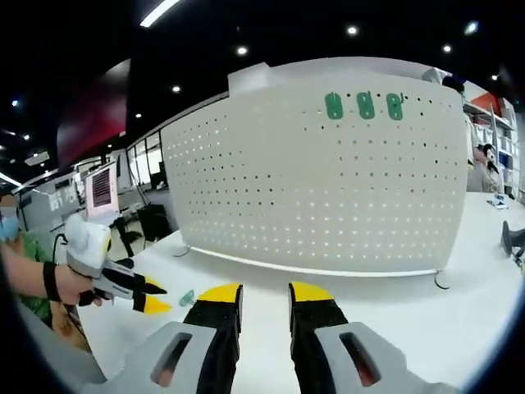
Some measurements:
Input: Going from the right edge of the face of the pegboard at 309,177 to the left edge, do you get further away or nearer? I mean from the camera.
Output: Further away
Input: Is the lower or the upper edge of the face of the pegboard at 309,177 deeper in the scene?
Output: Lower
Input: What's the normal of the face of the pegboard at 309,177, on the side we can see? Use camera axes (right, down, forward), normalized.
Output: (-0.42, 0.28, -0.86)
